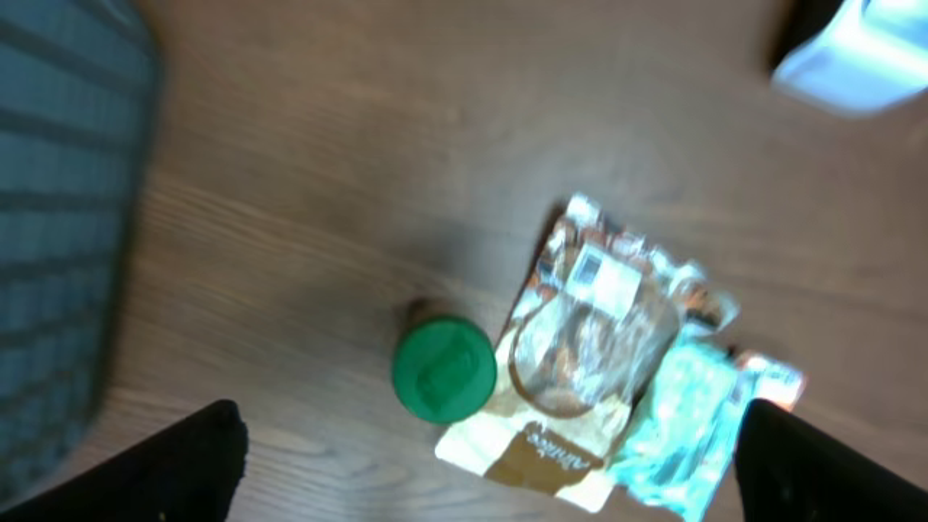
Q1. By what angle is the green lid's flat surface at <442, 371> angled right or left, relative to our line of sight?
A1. Right by 1 deg

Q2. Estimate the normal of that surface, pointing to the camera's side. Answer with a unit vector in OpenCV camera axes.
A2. x=0.05, y=0.05, z=-1.00

